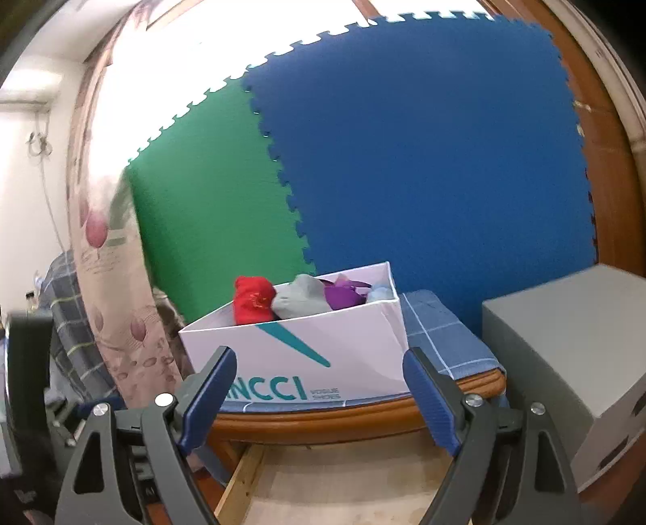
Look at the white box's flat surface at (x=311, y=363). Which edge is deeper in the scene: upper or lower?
lower

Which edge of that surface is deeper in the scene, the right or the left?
left

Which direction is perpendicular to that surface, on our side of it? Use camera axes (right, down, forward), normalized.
x=-0.18, y=0.18, z=-0.97

